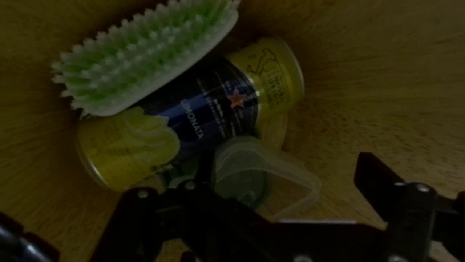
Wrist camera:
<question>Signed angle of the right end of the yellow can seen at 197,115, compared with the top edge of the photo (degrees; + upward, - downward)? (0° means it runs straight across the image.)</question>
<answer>28</answer>
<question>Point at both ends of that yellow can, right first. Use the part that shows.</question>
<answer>297,61 and 89,172</answer>
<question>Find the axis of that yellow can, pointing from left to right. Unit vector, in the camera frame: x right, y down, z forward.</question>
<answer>x=0.88, y=-0.48, z=0.08</answer>
